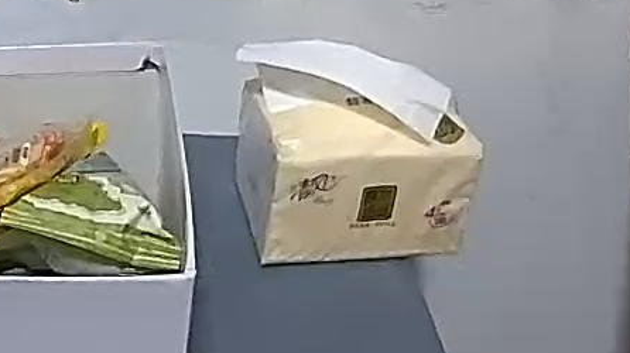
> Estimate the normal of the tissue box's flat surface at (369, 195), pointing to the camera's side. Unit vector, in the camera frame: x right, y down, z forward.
(0.27, 0.54, -0.80)
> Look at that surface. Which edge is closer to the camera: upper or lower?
Upper.
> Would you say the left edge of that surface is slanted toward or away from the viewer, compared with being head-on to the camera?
Toward.
